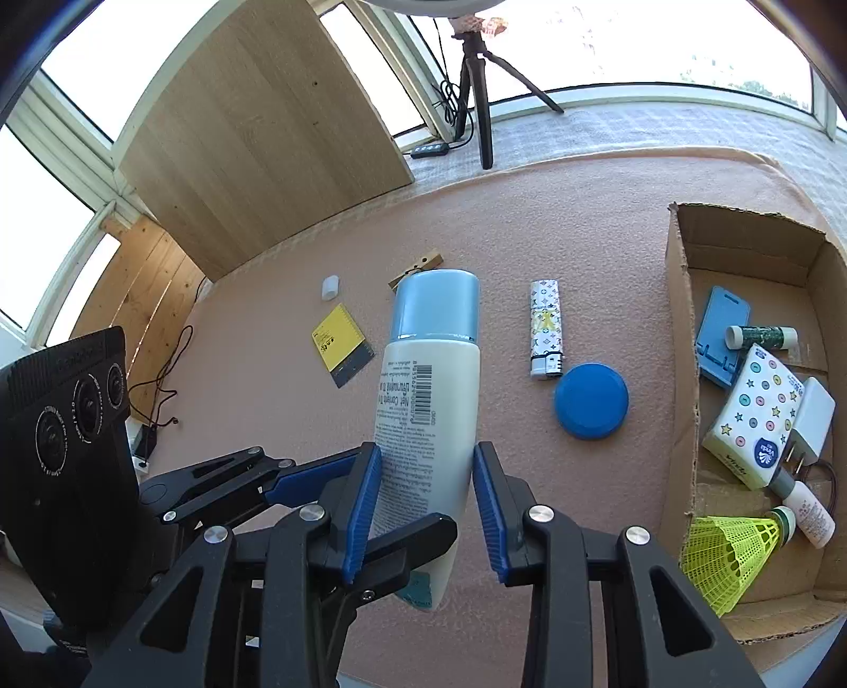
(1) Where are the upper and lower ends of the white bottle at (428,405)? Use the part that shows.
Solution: (434,268) and (421,541)
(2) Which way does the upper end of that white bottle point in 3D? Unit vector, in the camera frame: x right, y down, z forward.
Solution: [0.05, -0.97, 0.23]
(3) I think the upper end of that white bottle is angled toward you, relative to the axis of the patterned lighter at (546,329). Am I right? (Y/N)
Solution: Y
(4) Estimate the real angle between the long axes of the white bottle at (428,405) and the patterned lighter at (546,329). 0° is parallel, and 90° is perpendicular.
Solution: 15 degrees
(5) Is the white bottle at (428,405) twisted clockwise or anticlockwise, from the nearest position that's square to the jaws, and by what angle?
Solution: 3 degrees clockwise
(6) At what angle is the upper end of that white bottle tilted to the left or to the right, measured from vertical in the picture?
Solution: 3 degrees right
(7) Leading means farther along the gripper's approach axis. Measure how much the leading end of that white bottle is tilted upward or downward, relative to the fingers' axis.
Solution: 66 degrees up
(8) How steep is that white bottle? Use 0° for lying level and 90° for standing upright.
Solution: 15 degrees
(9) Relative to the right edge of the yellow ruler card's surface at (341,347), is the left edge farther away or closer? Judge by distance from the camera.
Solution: Farther away
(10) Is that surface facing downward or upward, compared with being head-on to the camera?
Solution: Up
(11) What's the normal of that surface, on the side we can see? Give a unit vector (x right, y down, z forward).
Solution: [-0.43, -0.47, -0.77]
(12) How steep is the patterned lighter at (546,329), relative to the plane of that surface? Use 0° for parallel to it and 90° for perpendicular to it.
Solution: 1 degree
